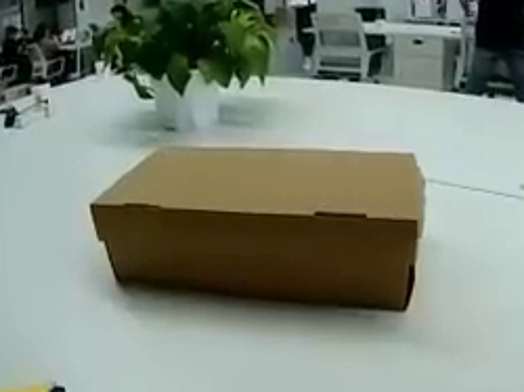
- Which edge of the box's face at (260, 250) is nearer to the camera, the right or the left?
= Right.
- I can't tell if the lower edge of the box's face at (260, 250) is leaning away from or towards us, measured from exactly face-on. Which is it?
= Away.
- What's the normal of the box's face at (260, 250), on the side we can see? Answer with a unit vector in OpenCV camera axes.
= x=-0.27, y=0.46, z=-0.85
